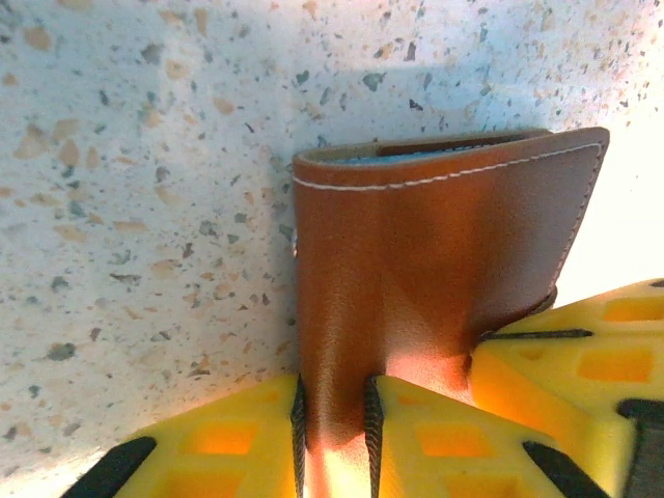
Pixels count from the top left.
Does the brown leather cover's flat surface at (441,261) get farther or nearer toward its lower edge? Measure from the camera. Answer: Farther
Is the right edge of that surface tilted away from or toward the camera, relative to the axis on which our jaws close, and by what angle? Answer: 30 degrees away
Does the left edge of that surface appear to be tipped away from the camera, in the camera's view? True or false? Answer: False
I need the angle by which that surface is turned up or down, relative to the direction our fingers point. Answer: 3 degrees down
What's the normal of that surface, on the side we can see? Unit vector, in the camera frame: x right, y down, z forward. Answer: x=0.48, y=0.44, z=-0.76
